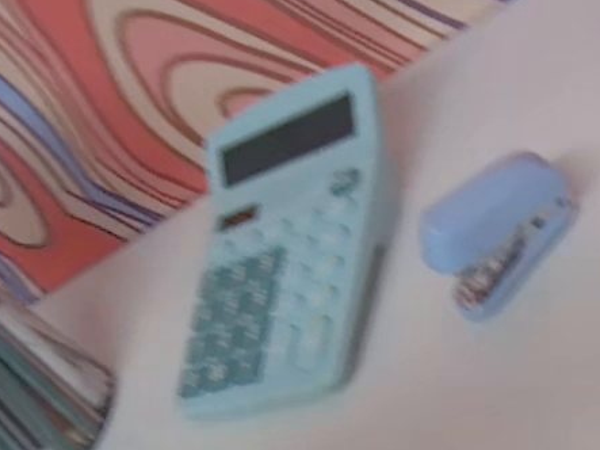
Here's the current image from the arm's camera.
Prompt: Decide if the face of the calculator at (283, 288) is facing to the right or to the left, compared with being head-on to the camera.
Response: to the left

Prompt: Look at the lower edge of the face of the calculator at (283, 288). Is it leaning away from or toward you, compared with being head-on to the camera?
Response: toward me

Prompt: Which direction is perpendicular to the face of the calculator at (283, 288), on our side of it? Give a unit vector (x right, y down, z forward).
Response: [-0.68, -0.51, -0.53]

